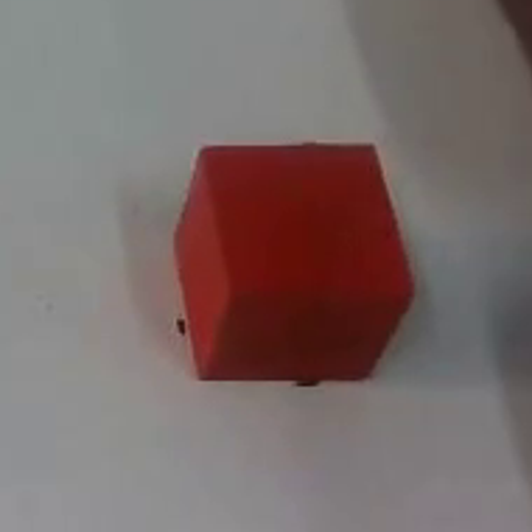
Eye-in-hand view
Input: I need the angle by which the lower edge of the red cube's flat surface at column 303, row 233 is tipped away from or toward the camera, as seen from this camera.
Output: 35 deg toward the camera
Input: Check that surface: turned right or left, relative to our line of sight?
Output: right
